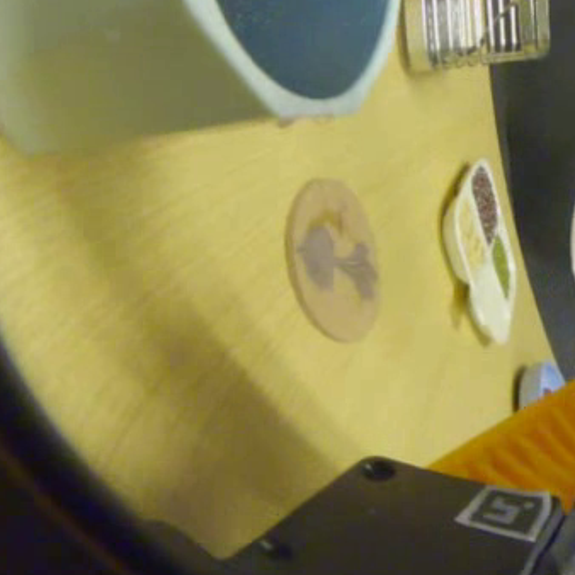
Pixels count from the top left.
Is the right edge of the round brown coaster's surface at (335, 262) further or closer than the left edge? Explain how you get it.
Normal (right, down, forward): [0.78, -0.09, -0.62]
Result: further
